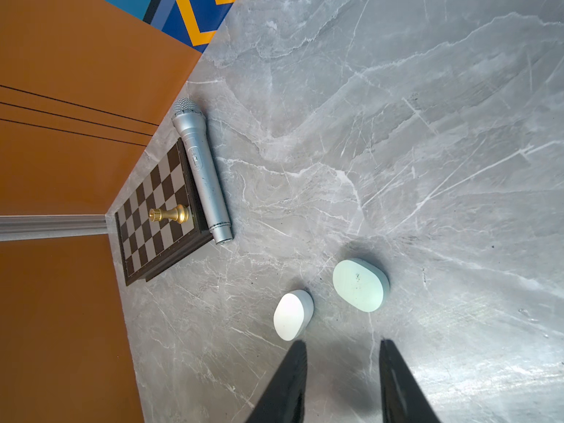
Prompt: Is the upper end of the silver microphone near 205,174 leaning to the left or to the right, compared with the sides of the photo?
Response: left

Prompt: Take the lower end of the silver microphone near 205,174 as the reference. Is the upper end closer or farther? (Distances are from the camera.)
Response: farther

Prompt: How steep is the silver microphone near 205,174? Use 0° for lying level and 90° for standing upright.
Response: 3 deg

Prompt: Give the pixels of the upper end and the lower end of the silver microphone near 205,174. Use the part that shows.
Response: 183,97 and 224,242

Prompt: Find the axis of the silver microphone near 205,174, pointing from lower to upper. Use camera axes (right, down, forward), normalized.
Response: x=-0.31, y=-0.93, z=0.22

